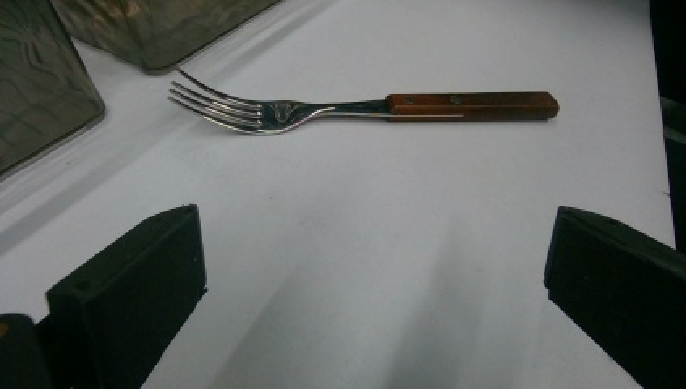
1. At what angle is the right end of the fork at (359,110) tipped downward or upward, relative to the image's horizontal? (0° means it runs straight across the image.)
Up by 2°.
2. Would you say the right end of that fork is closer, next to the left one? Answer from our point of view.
No.
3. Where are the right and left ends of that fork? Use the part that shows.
(558,104) and (171,117)
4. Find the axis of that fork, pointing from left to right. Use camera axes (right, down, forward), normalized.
(0.99, -0.07, 0.14)
